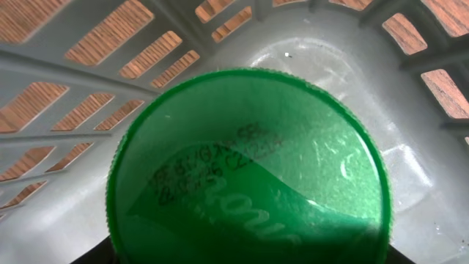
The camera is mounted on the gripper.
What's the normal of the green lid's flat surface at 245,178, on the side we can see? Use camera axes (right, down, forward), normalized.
x=-0.03, y=0.00, z=-1.00

